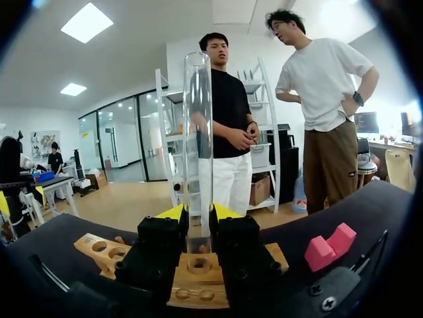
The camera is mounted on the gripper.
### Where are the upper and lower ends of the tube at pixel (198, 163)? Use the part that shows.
(197, 52) and (201, 272)

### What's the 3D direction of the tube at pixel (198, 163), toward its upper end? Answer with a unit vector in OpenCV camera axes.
(-0.02, -1.00, 0.02)

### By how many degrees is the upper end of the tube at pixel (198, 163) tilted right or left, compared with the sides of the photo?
Left by 1 deg.

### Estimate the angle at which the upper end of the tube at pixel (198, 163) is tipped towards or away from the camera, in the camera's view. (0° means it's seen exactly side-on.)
0 deg.

